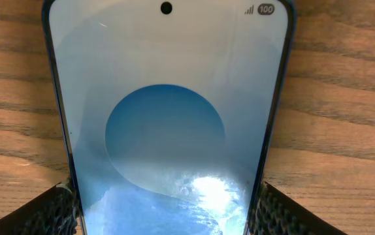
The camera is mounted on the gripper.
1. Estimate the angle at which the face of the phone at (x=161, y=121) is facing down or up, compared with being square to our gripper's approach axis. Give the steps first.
Normal (right, down, forward): [0.09, 0.39, -0.92]
Fingers: [-0.08, -0.44, 0.89]
Result: 3° up.
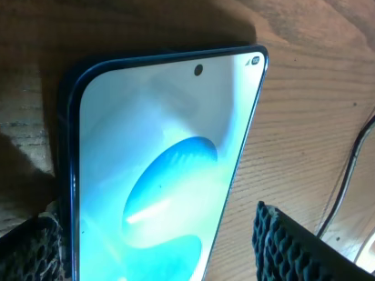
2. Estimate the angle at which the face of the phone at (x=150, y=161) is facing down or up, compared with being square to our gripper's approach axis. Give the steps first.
Normal (right, down, forward): [0.64, 0.43, -0.64]
Fingers: [-0.07, -0.51, 0.86]
Result: 1° down.
